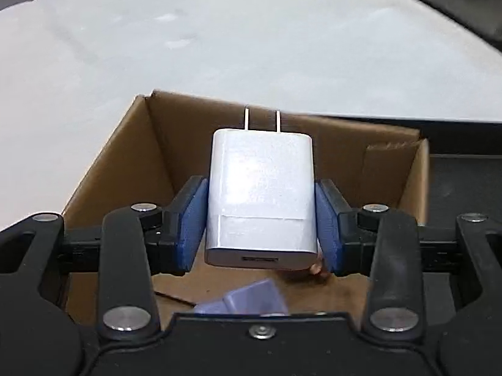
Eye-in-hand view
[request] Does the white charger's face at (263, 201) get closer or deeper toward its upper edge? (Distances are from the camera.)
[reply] Deeper
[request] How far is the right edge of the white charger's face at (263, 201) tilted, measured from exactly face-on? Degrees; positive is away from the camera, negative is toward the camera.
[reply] 0
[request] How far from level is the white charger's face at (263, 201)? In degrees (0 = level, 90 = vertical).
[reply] 15°
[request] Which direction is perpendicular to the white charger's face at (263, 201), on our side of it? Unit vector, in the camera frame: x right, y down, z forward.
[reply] (-0.03, -0.40, -0.91)
